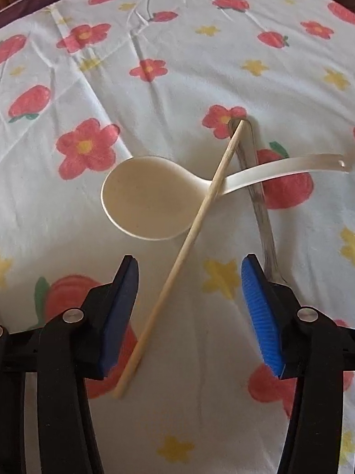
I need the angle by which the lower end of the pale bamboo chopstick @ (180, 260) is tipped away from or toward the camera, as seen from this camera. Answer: toward the camera by 10°
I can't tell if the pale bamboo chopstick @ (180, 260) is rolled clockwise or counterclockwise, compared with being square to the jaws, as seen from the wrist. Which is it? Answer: clockwise
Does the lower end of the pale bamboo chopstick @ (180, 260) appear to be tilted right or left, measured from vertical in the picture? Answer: left
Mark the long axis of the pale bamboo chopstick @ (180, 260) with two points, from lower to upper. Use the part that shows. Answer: (114, 397) and (243, 119)
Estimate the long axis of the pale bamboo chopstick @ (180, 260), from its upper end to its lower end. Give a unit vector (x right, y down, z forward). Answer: (-0.42, 0.89, -0.19)
